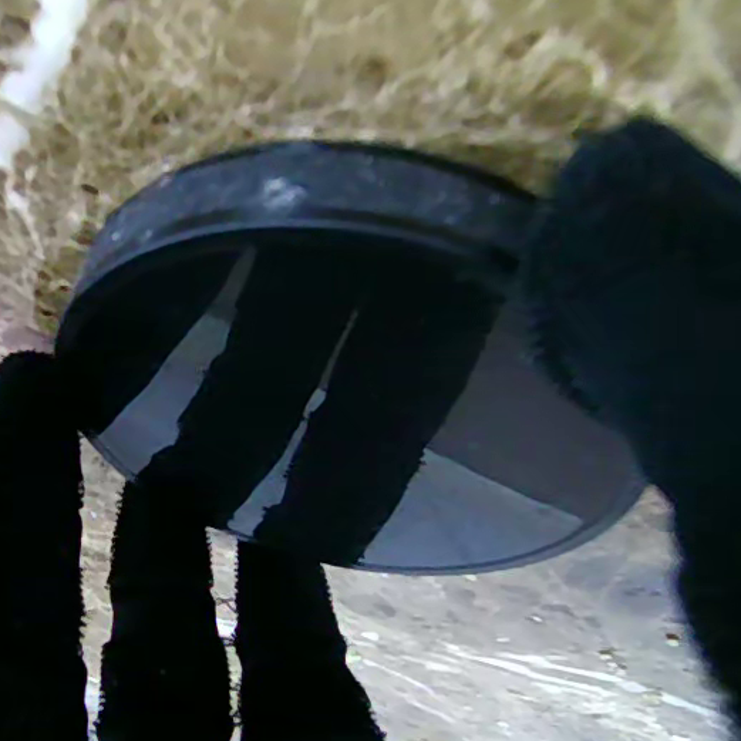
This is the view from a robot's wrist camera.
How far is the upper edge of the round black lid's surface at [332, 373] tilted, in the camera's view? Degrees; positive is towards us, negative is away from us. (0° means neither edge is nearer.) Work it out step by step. Normal (right, down, forward): x=-0.10, y=0.72, z=-0.69
Result: 47
